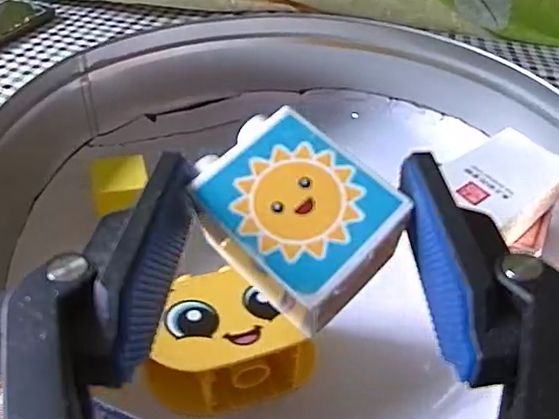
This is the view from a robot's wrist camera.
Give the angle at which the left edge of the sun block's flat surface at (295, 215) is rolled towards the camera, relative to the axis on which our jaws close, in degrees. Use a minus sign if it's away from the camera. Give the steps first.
Normal (right, down, forward): (-0.03, -0.37, -0.93)
Line between the fingertips: (1.00, 0.01, -0.01)
Result: -1
